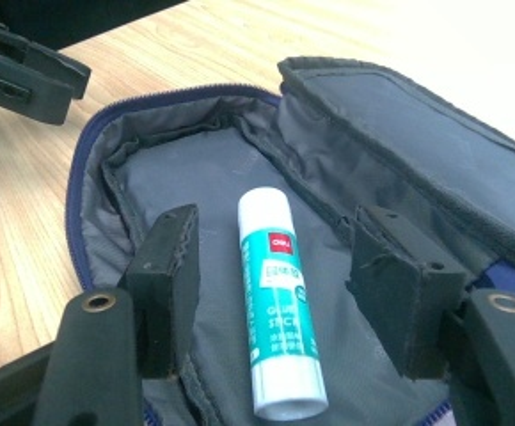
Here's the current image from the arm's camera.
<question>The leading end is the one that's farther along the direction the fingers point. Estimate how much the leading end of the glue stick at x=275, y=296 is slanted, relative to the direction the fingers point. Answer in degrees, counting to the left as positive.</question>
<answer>5</answer>
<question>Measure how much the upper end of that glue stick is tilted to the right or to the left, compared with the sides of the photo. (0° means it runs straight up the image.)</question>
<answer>left by 8 degrees</answer>
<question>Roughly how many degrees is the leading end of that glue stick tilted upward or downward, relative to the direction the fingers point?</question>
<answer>up by 30 degrees</answer>
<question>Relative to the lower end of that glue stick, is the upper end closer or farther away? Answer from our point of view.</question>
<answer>farther away</answer>
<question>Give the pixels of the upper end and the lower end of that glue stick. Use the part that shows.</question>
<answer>x=260, y=188 and x=293, y=419</answer>
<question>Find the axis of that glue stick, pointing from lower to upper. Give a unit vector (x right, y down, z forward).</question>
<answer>(-0.09, -0.74, 0.67)</answer>
